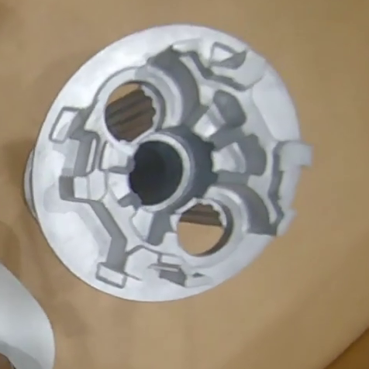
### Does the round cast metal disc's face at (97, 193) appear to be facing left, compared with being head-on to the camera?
Nope

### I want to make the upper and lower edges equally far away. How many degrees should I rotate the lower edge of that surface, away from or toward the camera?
Turn it toward the camera by 4°

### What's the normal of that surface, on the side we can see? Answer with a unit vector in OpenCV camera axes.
[0.49, 0.06, -0.87]

